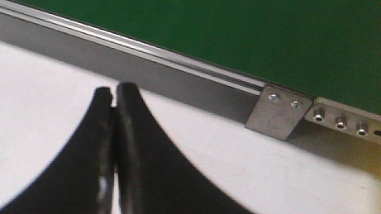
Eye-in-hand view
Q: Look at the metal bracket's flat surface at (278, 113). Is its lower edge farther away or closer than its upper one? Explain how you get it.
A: Normal (right, down, forward): x=-0.28, y=0.83, z=-0.49
Result: Farther away
